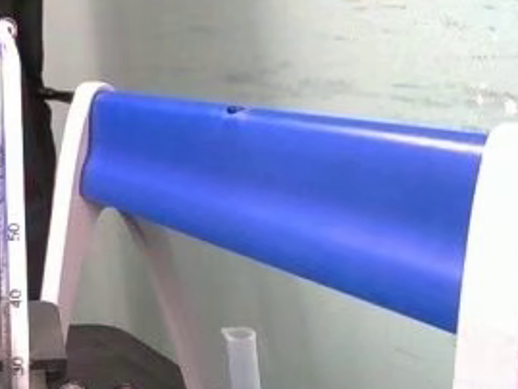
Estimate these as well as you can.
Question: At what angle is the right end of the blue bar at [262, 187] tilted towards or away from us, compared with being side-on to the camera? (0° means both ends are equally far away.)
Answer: towards by 50°

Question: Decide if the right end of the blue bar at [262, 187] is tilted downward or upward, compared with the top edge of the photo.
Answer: down

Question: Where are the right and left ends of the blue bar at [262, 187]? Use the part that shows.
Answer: [475, 250] and [85, 135]

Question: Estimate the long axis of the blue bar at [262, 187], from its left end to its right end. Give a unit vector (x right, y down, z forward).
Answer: x=0.66, y=0.20, z=-0.73

